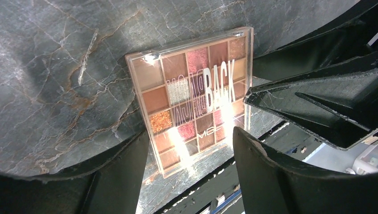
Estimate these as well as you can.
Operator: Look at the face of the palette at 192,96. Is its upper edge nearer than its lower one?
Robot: Yes
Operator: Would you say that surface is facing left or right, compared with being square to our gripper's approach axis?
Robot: Right
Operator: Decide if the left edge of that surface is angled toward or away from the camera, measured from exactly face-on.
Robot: Toward
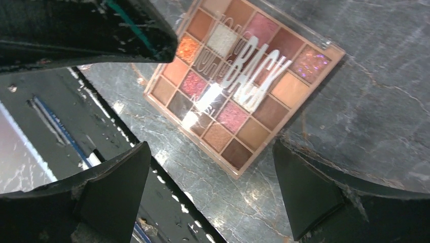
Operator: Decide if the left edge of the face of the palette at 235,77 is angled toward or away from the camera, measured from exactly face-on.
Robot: Away
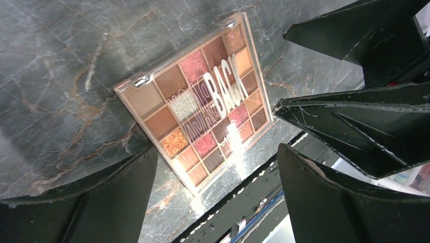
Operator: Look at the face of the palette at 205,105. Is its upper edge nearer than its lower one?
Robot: Yes
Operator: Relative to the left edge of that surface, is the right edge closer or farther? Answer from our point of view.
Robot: Farther
